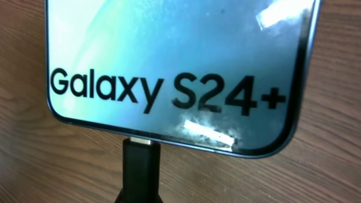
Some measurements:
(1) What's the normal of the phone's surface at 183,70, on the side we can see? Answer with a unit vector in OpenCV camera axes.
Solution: (-0.14, 0.07, -0.99)
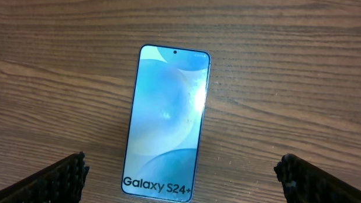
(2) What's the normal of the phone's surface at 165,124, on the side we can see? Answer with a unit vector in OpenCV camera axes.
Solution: (-0.01, -0.01, -1.00)
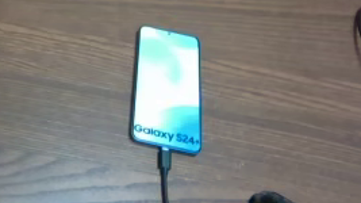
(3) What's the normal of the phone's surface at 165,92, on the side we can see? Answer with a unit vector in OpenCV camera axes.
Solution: (0.38, -0.47, -0.80)
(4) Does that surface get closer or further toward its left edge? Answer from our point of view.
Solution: Closer.
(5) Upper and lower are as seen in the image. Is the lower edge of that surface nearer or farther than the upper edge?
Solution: Nearer.
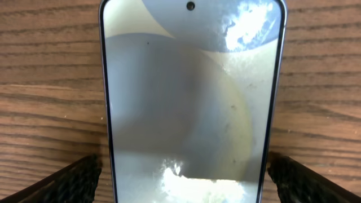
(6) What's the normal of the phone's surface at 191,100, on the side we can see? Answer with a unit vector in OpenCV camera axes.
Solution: (-0.04, 0.24, -0.97)
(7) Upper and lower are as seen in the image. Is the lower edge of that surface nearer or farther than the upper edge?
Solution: Farther.
